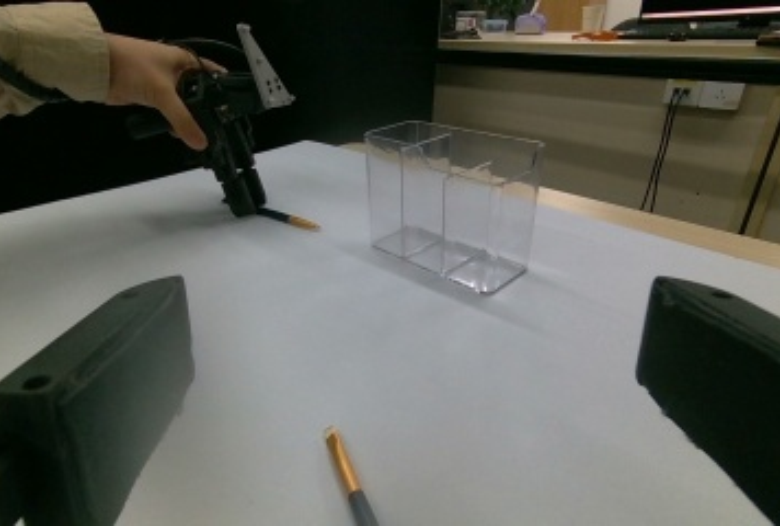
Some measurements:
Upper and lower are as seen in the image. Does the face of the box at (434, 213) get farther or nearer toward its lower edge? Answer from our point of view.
farther
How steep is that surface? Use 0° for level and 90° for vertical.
89°
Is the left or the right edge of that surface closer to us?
the right edge
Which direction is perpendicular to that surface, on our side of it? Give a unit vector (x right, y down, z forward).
(-0.70, 0.37, -0.61)
